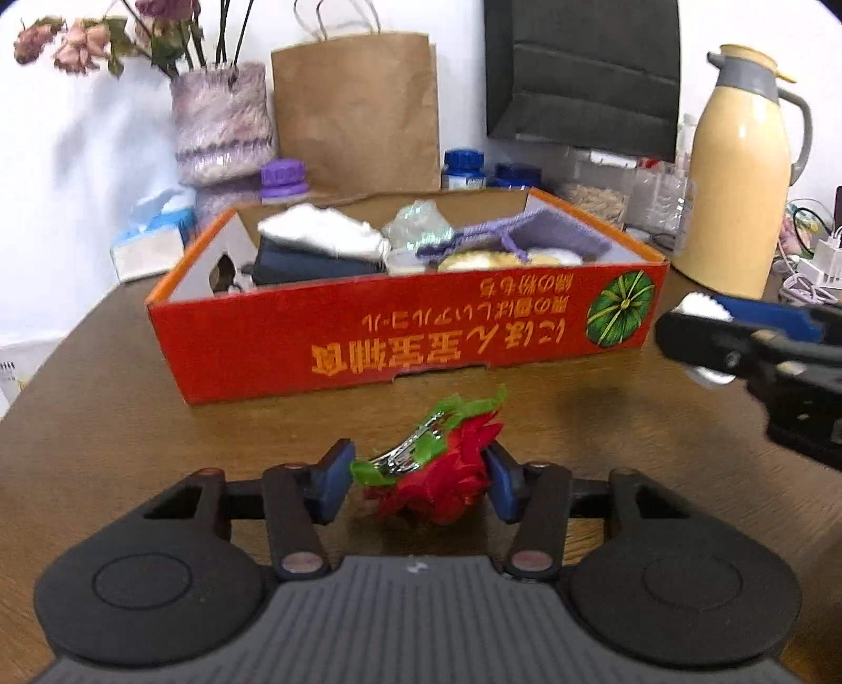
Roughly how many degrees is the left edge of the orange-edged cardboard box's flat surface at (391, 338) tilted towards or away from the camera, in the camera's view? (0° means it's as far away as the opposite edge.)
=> towards by 11 degrees
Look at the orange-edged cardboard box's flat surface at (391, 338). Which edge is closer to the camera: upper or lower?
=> upper
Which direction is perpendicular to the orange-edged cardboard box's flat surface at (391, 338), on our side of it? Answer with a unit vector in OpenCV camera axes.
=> [0.21, 0.57, -0.79]
